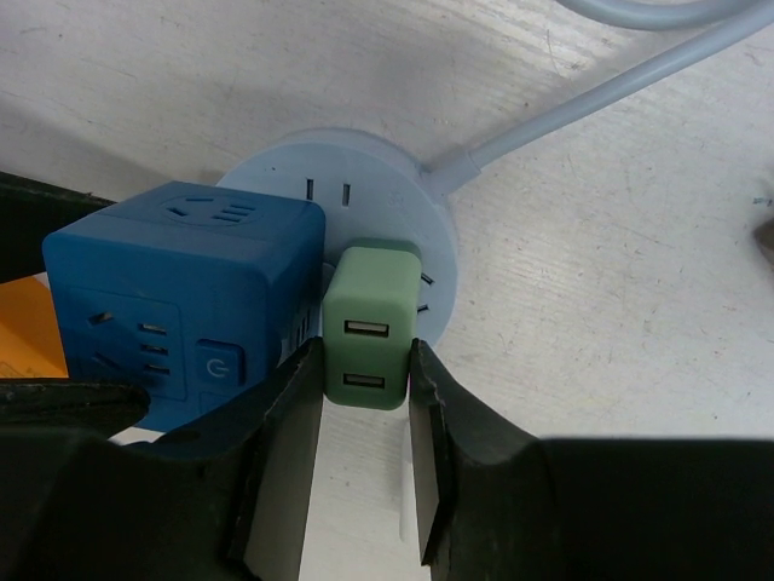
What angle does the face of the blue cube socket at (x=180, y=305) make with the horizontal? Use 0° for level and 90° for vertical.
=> 6 degrees
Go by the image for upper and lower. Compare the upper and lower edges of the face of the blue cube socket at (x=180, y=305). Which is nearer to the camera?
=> the upper edge
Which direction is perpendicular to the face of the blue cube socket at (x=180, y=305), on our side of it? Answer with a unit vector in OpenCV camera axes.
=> (-0.05, 0.35, -0.93)
